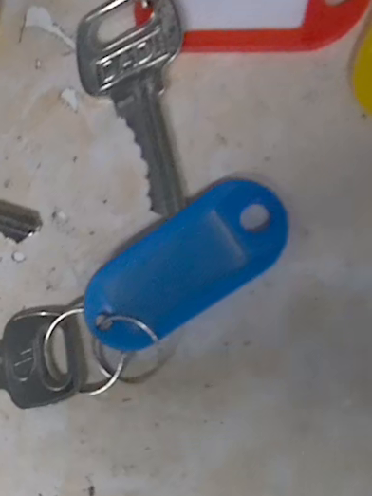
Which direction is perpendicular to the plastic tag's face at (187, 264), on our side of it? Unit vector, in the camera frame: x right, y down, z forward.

[0.08, -0.20, -0.98]

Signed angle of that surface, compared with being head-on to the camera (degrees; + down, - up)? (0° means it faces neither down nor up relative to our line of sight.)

-10

